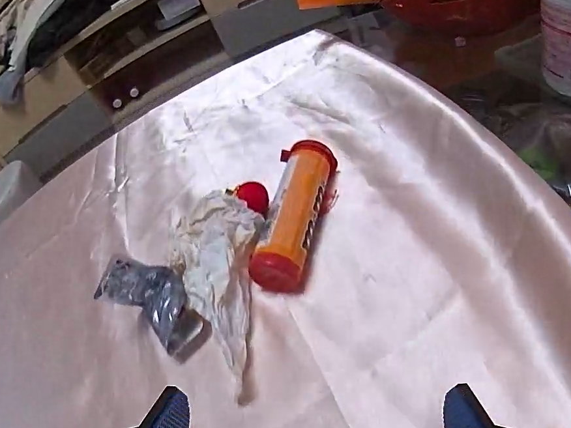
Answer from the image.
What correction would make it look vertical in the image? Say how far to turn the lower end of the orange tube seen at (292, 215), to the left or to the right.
Turn it 18 deg right
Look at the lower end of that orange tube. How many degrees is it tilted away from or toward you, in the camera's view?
40 deg toward
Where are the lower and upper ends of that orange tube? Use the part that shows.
(269, 290) and (316, 141)
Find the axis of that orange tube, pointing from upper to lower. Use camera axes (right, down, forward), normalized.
x=-0.24, y=0.75, z=-0.62
